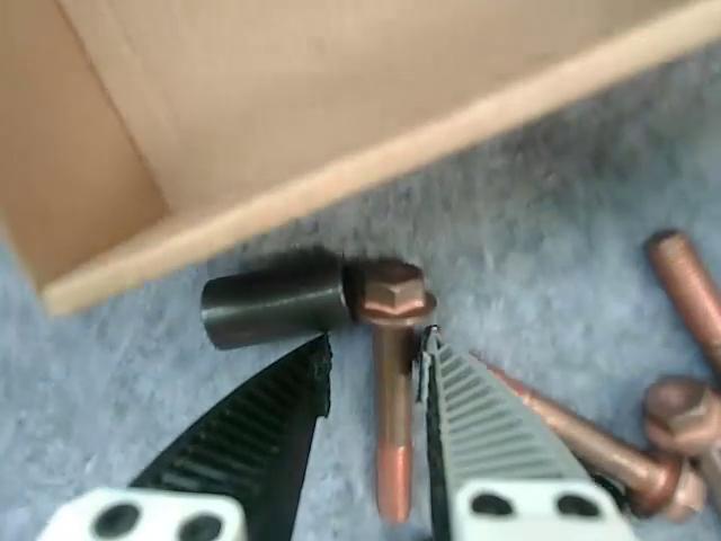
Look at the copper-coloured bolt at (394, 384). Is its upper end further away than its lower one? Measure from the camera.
nope
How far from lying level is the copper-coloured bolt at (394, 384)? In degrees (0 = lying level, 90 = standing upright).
3°
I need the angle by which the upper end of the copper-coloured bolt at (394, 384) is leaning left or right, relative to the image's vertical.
right by 1°
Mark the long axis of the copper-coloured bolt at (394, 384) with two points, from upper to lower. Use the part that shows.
(396, 261) and (392, 522)
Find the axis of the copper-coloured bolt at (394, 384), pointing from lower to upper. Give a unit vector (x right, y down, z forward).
x=-0.01, y=-0.94, z=-0.34
